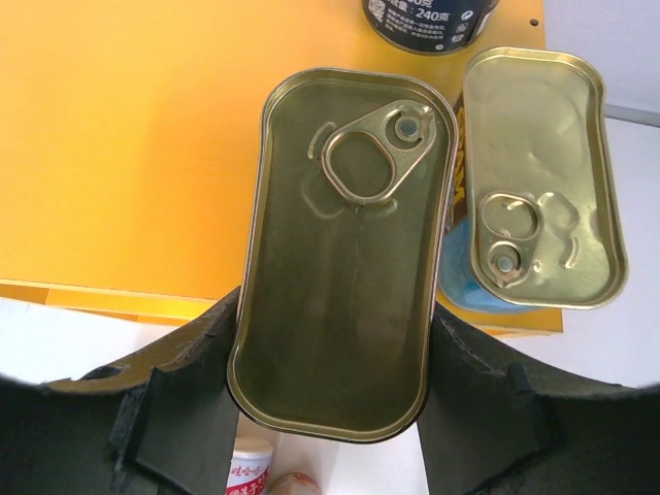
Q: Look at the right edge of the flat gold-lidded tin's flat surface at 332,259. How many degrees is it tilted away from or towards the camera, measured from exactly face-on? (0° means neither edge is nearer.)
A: 2 degrees towards the camera
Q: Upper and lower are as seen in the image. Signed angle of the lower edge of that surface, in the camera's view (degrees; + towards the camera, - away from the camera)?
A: 4
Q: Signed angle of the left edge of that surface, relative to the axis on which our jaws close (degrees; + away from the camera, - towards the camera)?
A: 3
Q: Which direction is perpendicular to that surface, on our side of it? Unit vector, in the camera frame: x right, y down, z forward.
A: x=-0.05, y=-0.10, z=-0.99
